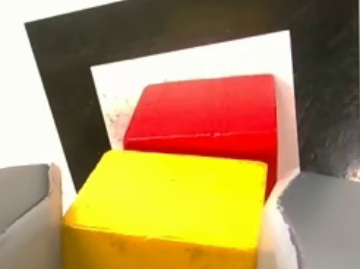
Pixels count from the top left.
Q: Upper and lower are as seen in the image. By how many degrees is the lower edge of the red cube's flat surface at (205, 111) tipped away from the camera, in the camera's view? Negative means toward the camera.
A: -66
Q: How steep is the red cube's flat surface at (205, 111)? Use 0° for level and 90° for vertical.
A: 90°
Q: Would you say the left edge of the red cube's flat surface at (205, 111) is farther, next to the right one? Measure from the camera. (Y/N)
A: Y
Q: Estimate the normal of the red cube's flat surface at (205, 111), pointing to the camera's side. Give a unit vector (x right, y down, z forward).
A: (-0.09, -0.90, -0.44)
